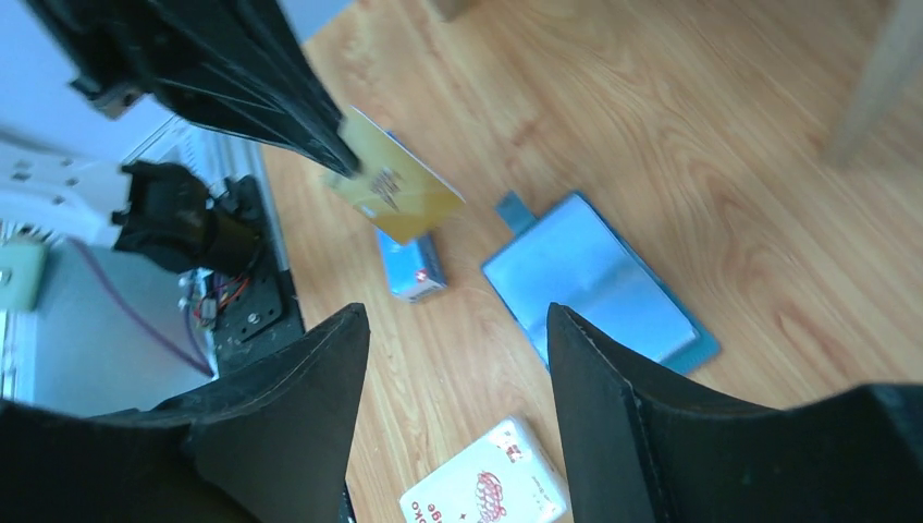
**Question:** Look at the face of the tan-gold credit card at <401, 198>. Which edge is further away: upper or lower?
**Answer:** The lower edge.

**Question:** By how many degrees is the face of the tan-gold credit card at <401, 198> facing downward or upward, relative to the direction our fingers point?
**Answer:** Downward by 2°.

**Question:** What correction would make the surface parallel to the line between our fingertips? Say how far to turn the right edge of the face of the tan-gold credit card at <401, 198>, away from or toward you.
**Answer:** Turn it away from me by 14°.

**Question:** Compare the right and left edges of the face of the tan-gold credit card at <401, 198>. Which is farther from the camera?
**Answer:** The left edge.

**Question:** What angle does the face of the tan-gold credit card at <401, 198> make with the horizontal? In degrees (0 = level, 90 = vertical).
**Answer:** 67°.

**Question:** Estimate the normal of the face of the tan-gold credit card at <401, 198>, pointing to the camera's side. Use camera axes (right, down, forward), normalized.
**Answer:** [-0.24, 0.78, -0.58]

